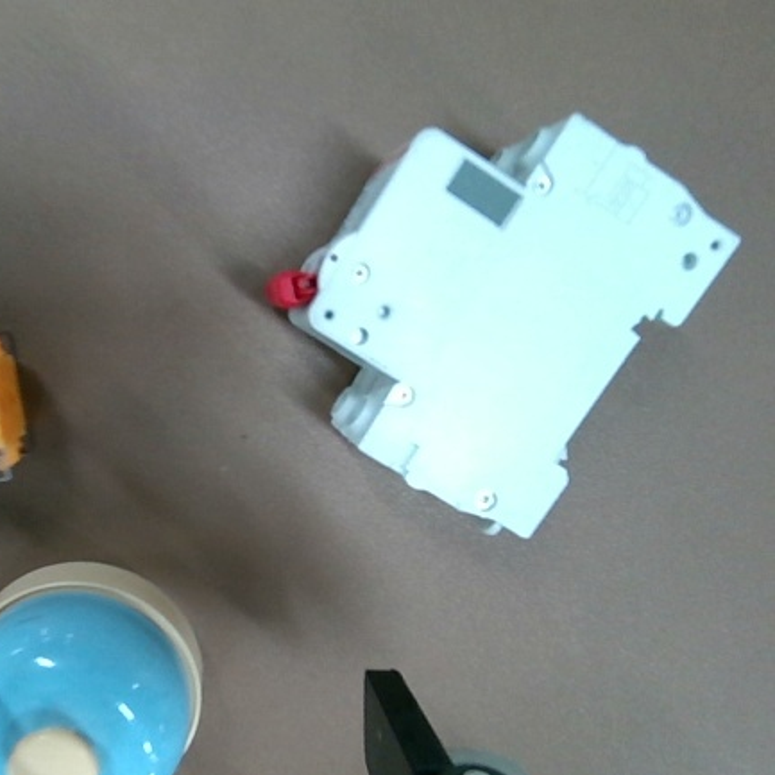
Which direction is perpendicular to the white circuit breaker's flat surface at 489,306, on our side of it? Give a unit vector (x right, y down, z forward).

(0.25, 0.11, -0.96)

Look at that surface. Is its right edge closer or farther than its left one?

Farther.

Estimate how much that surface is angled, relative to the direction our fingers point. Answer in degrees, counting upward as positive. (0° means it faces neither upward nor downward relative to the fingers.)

-3

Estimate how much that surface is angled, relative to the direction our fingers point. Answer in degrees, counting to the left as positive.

1

